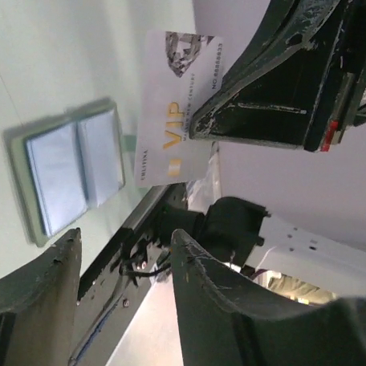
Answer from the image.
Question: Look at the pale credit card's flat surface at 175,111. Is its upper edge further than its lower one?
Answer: no

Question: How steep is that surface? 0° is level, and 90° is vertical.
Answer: 36°

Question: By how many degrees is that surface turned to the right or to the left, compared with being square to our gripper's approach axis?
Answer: 27° right

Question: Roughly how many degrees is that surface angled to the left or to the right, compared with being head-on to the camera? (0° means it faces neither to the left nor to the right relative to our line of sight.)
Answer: 32° right

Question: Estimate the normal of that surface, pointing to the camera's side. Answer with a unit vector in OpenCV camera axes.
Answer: (0.54, 0.34, -0.77)

